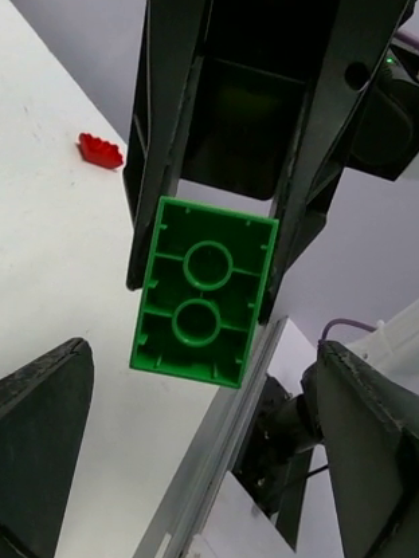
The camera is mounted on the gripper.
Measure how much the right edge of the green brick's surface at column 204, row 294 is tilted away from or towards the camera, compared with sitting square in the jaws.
0 degrees
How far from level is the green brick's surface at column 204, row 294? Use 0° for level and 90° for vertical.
69 degrees
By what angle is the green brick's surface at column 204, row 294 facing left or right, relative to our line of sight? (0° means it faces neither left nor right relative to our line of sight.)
2 degrees left
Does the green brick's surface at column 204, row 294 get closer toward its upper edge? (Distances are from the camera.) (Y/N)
Y
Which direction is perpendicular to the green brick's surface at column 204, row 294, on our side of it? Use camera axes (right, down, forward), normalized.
(-0.03, 0.11, -0.99)
